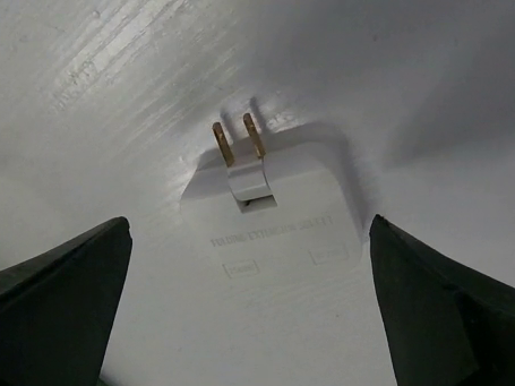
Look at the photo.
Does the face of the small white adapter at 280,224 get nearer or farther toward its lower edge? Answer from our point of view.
Farther.
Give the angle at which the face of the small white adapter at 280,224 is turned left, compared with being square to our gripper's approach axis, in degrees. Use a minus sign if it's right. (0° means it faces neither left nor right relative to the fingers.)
8
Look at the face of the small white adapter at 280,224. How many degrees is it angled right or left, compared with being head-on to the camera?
9 degrees left.
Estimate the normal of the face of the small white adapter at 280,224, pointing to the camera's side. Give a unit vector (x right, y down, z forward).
[-0.16, 0.56, -0.81]
